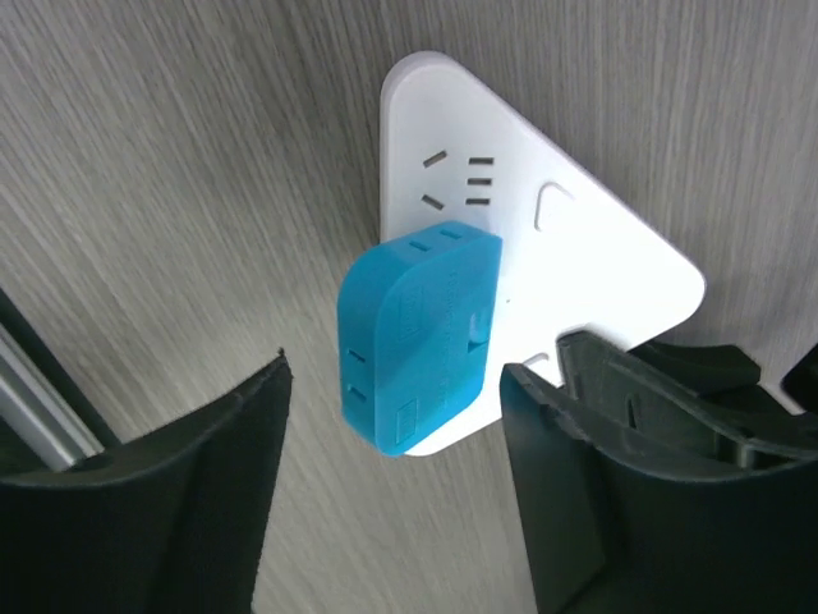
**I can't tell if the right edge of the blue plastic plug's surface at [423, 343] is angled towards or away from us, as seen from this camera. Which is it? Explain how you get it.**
Normal (right, down, forward): [0.70, 0.35, -0.63]
Result: Away from us.

